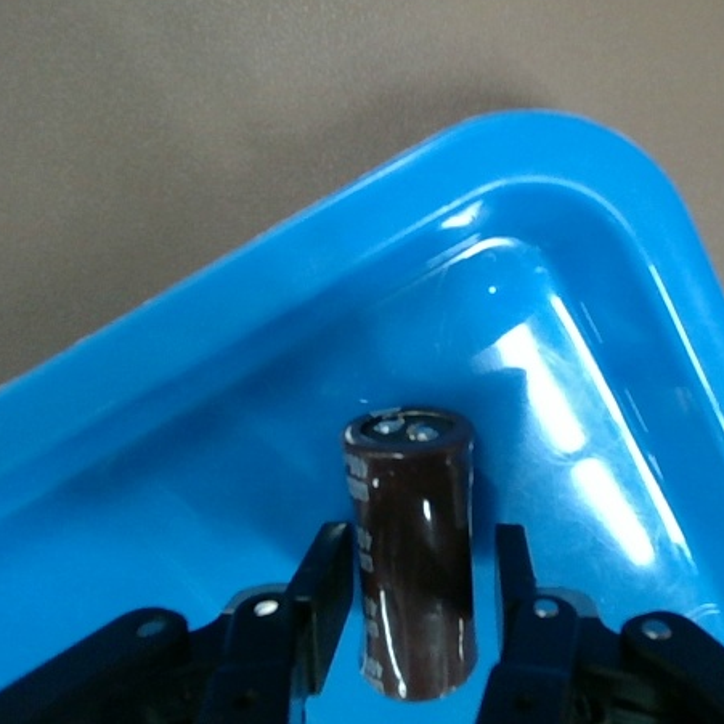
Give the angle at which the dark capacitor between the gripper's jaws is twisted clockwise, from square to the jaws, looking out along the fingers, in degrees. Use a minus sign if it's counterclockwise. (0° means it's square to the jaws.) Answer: -1
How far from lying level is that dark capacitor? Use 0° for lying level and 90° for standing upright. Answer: 0°
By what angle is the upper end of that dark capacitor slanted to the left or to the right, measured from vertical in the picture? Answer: 3° to the left
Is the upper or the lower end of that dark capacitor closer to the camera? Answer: The upper end
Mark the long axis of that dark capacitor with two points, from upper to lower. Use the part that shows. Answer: <408, 406> and <424, 701>
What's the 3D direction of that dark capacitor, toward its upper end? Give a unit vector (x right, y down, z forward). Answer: [-0.07, -0.97, -0.22]
